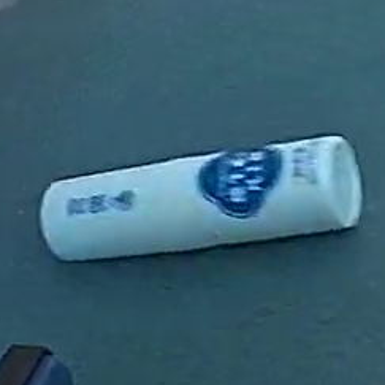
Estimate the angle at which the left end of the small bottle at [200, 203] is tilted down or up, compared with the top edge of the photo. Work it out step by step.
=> Ends: left [40, 228]; right [360, 177]
Result: down by 9°
